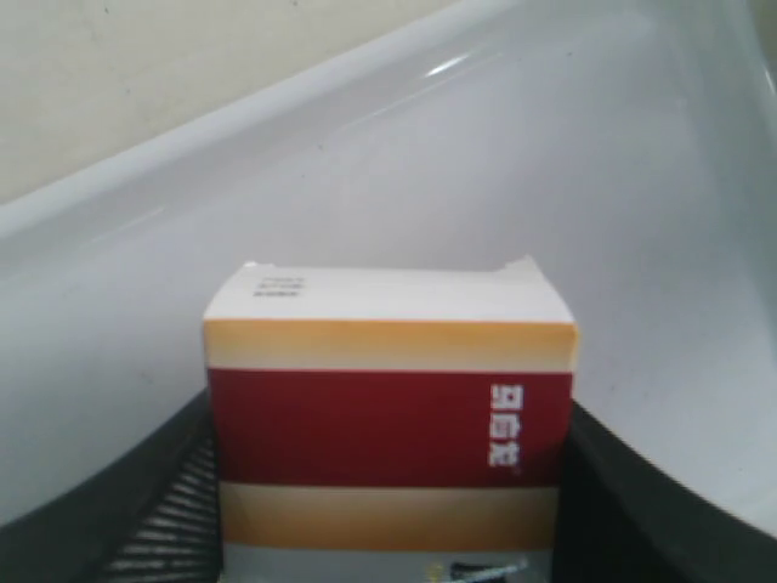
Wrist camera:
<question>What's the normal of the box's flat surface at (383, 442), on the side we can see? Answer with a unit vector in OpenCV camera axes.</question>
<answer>[0.00, 0.29, -0.96]</answer>
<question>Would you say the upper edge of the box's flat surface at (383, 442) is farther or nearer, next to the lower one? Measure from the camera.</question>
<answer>Nearer.</answer>
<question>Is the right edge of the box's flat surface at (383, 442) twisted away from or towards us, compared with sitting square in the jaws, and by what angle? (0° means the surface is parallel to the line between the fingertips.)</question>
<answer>0 degrees.</answer>
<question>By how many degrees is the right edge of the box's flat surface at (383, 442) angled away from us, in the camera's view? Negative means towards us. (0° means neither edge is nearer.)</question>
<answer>-1</answer>
